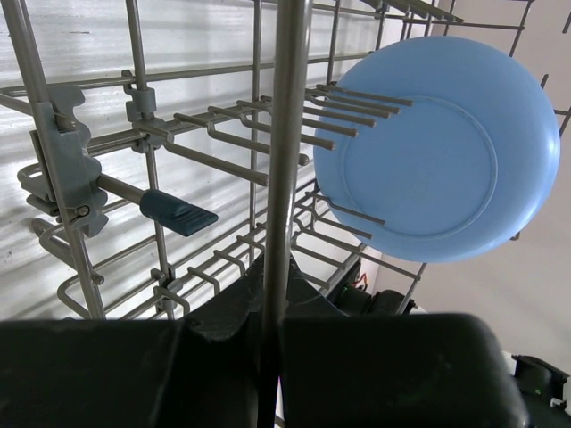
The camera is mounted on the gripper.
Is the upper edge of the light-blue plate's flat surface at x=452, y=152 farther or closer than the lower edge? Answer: Closer
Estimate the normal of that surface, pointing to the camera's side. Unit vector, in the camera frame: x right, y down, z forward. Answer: x=-0.39, y=0.33, z=-0.86
